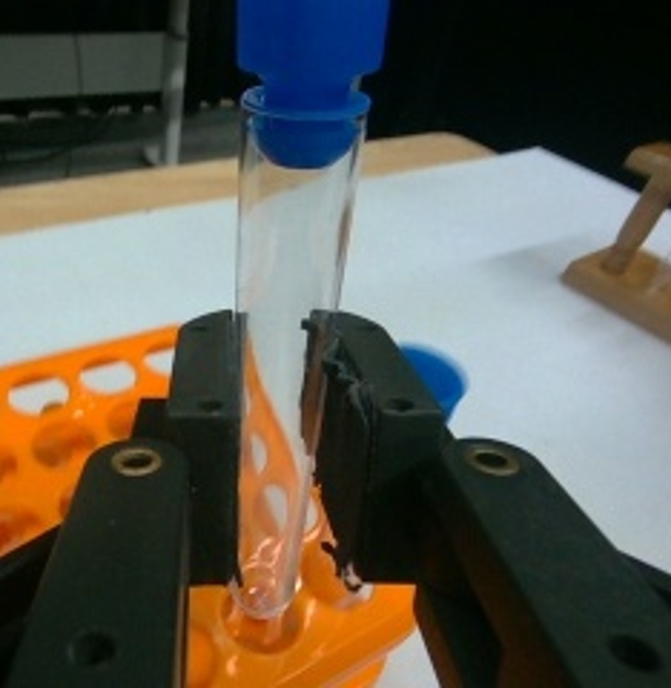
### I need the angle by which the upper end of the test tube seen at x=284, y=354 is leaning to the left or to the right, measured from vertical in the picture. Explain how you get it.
Ends: upper x=304, y=92; lower x=263, y=619
Result: to the right by 4°

